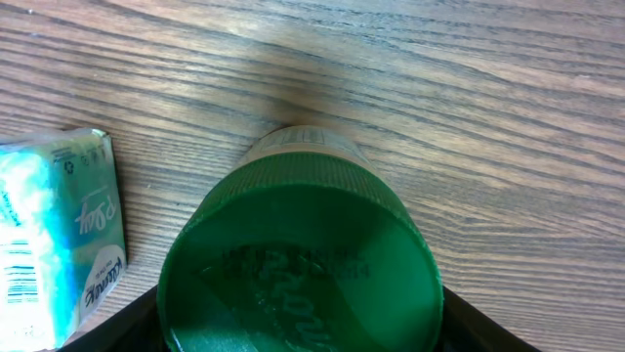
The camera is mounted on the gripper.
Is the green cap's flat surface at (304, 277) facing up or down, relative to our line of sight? Down.
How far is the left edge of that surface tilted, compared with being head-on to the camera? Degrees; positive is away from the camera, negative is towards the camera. -1
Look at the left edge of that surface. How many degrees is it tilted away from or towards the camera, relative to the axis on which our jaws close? Towards by 3°.
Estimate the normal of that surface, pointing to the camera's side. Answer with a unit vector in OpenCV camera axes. x=0.05, y=0.23, z=-0.97
